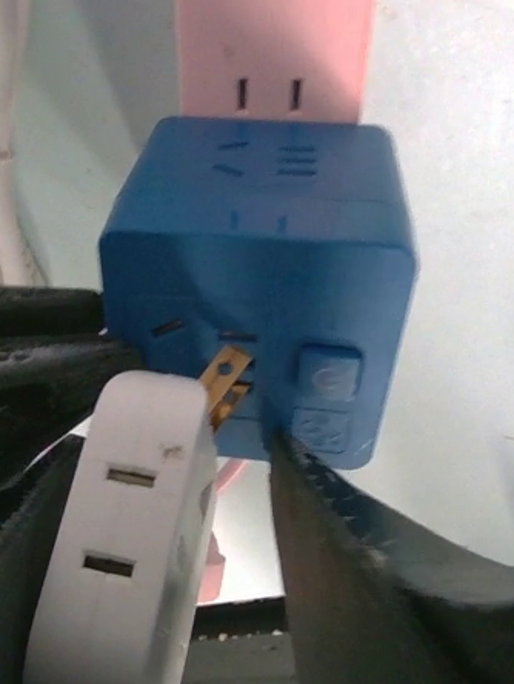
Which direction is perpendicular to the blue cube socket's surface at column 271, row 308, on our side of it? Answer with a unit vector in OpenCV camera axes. (-0.08, 0.57, -0.82)
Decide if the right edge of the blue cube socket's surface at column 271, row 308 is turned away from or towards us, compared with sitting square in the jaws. Towards
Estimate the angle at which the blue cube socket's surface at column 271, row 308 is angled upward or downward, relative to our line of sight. Down by 32 degrees
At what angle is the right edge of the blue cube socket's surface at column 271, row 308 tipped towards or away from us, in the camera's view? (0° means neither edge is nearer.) Towards by 4 degrees
